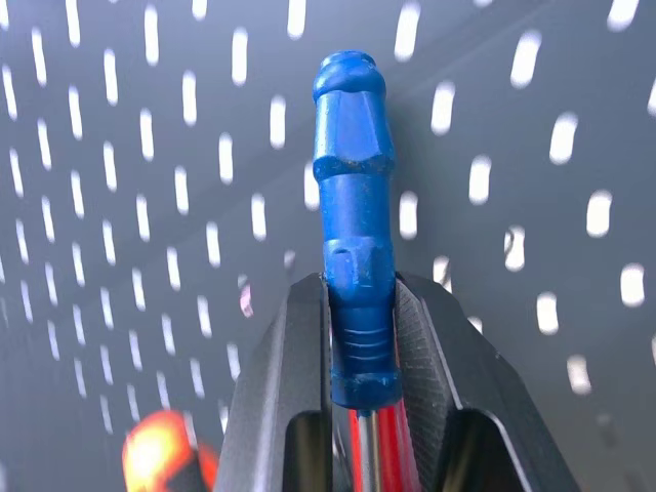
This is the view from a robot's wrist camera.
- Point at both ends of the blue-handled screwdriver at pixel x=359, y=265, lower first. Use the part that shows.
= x=367, y=489 and x=351, y=50
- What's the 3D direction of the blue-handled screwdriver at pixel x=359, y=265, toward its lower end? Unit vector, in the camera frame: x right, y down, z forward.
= x=0.04, y=1.00, z=-0.01
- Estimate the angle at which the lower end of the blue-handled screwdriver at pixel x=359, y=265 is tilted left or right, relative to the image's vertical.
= 2 deg right
